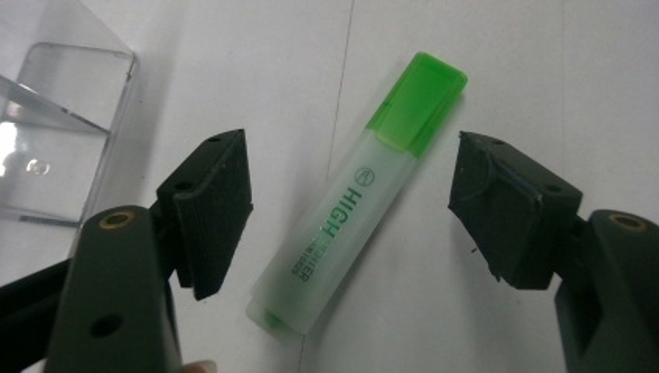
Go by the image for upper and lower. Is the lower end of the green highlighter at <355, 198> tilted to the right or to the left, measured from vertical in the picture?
left
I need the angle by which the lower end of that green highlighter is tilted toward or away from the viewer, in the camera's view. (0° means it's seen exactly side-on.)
toward by 11°
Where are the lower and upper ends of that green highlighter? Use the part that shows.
<269, 332> and <443, 61>
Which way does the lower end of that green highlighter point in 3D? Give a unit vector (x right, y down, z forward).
x=-0.54, y=0.83, z=-0.14
